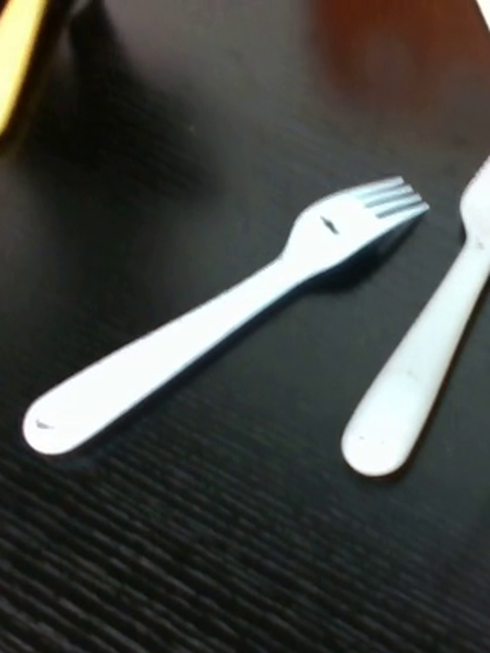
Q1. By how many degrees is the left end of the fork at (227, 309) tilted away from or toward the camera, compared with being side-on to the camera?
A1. 7° toward

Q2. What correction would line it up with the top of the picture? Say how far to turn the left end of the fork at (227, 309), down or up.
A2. turn it 35° up

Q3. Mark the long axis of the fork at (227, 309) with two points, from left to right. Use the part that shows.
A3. (31, 448) and (409, 179)

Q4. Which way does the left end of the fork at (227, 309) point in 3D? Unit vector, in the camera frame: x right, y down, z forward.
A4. x=-0.80, y=0.59, z=-0.12

